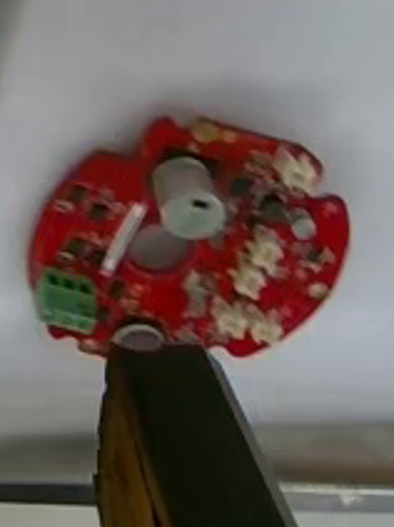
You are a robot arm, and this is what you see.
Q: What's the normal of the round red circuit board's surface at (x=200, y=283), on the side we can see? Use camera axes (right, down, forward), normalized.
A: x=0.18, y=0.68, z=-0.71
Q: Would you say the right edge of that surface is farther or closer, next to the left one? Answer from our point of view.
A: farther
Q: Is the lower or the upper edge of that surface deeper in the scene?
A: lower
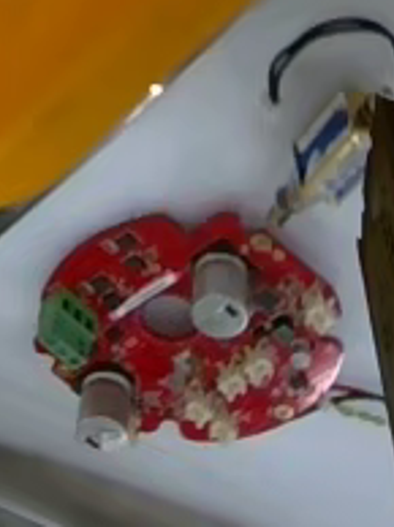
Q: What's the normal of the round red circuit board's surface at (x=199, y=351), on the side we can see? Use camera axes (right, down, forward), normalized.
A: x=-0.05, y=0.75, z=-0.66
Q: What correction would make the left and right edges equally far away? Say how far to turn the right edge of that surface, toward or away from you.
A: turn it 5° away from me
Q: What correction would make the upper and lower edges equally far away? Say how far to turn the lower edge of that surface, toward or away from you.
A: turn it 52° toward me
